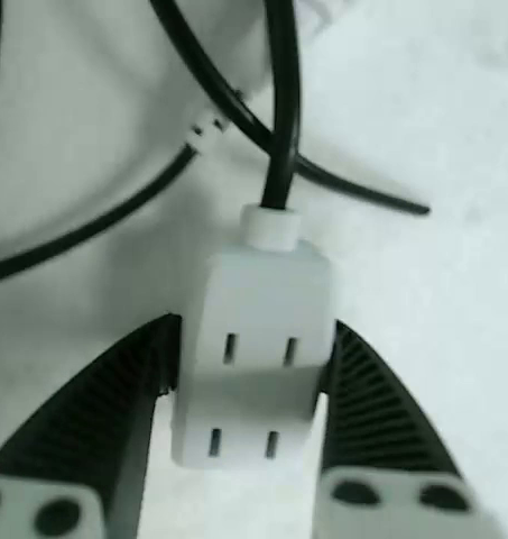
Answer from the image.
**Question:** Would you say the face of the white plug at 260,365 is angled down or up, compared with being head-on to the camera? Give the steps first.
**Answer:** Normal (right, down, forward): (0.16, 0.24, -0.96)
Result: down

